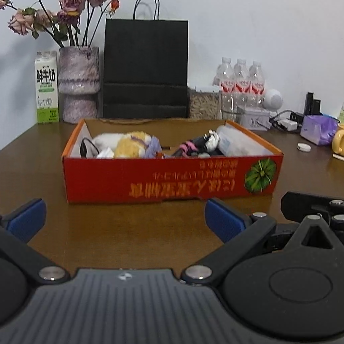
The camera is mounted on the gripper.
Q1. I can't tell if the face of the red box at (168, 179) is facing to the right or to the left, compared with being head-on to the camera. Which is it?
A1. to the right

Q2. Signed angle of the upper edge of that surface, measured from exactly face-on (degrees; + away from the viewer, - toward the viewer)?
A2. -30

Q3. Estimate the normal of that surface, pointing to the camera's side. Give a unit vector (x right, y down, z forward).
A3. [0.21, 0.47, -0.86]

